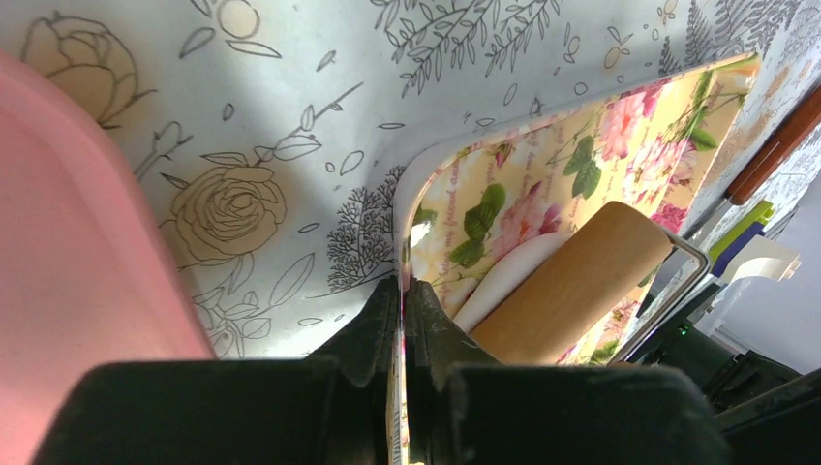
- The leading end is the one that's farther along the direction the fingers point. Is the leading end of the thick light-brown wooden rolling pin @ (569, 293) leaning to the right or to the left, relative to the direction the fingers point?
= To the right
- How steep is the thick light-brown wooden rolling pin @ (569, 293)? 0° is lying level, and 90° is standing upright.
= 6°
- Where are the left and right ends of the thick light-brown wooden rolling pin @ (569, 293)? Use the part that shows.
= (492, 361) and (651, 220)
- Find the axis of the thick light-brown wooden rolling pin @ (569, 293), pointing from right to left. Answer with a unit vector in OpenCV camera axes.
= (-0.73, 0.68, 0.06)
